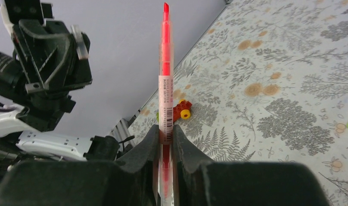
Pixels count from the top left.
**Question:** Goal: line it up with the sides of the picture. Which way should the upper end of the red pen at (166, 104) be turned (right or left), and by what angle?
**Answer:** turn it 1° left

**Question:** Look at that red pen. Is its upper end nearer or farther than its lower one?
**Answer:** nearer

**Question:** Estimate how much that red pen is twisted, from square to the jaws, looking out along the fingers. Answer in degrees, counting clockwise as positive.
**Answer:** 1

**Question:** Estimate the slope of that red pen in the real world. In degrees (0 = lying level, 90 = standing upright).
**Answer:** 37°

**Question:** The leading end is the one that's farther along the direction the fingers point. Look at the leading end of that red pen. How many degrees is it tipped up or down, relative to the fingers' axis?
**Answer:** 48° up

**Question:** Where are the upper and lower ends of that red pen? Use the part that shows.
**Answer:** (167, 3) and (165, 205)

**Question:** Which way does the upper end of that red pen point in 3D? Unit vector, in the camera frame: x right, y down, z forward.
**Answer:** [0.02, -0.99, -0.14]

